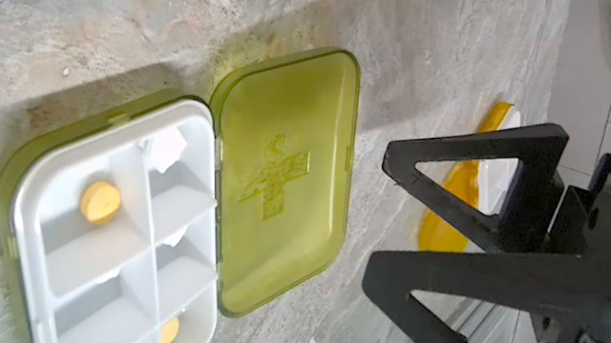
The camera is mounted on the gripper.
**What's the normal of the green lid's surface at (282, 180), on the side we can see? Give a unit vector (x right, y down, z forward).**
[0.76, 0.36, -0.54]

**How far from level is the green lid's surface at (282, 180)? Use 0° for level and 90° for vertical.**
1 deg

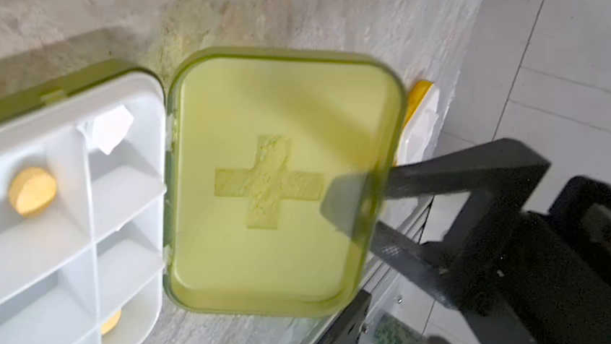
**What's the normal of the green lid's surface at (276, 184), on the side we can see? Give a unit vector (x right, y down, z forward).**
[0.28, 0.54, -0.79]

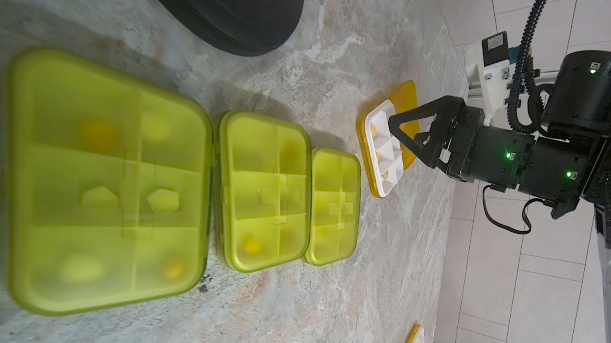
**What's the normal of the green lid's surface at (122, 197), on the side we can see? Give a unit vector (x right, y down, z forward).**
[0.71, 0.03, -0.71]

